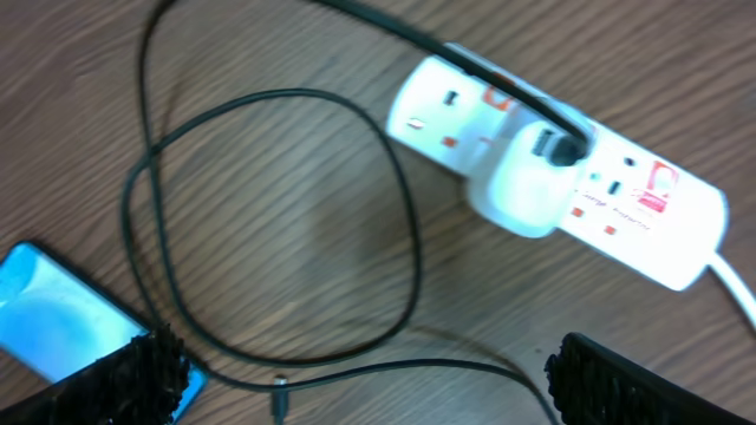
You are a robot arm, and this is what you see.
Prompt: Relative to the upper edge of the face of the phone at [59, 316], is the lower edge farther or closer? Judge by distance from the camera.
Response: farther

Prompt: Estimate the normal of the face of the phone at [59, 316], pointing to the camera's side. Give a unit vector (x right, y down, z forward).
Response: (-0.03, 0.11, -0.99)

